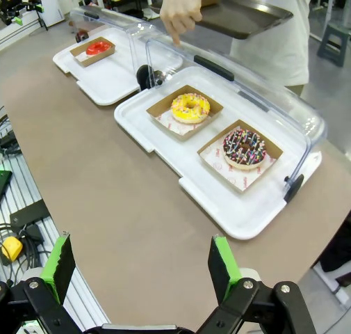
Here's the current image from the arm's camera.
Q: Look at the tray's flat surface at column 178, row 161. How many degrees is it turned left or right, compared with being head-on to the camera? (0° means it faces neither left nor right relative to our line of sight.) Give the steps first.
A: Normal (right, down, forward): (-0.06, -0.56, -0.83)
Result: 3 deg left
